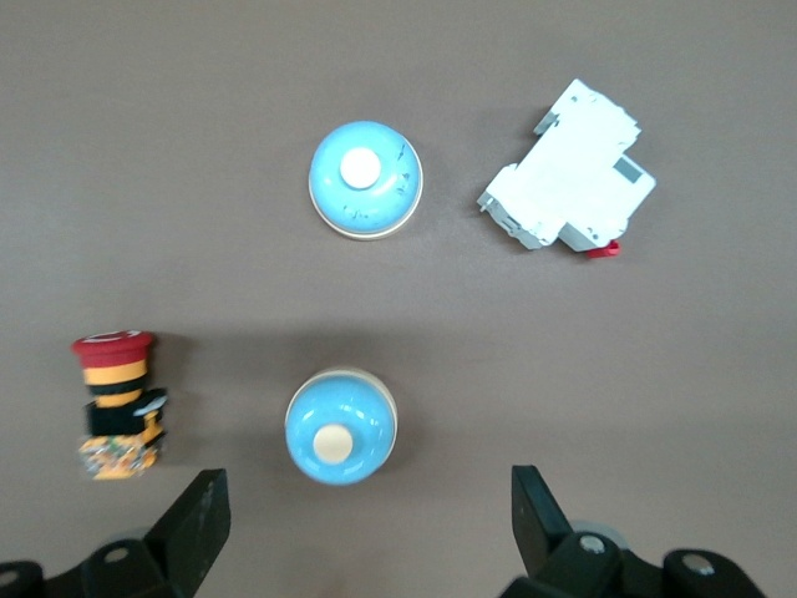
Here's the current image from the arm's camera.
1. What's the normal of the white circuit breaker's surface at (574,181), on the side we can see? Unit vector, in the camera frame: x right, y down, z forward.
[-0.02, 0.04, -1.00]
